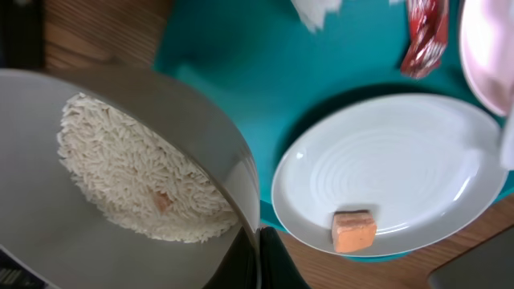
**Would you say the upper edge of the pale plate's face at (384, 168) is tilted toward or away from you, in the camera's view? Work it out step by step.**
Normal (right, down, forward): [-0.07, 0.59, -0.81]
Result: toward me

